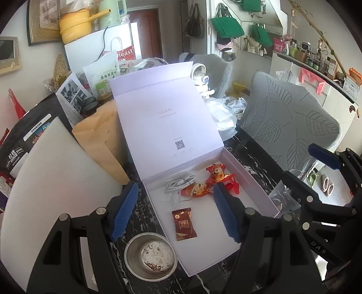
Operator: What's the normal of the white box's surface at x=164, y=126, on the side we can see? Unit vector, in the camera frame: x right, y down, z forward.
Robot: [0.23, -0.19, -0.95]
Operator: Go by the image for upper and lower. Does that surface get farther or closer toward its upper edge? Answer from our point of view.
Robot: Farther
